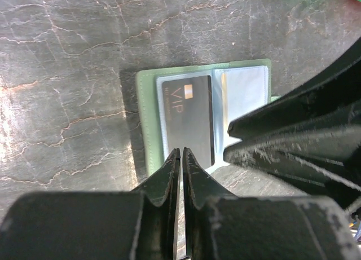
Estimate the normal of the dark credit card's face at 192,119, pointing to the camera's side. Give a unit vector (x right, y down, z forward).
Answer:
(0.39, 0.21, -0.90)
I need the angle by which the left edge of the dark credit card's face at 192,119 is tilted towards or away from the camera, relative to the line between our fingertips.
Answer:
Towards the camera by 24°
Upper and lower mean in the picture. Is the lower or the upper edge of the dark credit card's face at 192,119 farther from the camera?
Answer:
The lower edge
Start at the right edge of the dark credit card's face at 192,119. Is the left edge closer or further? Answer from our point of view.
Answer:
Closer
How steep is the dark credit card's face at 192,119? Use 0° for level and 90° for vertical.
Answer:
6°
